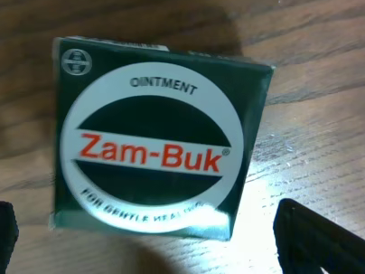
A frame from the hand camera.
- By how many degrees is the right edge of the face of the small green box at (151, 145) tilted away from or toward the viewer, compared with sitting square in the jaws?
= 1 deg away
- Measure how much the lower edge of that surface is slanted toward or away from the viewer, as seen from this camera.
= 20 deg away
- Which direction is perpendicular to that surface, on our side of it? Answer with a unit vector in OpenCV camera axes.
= [0.16, 0.32, -0.93]
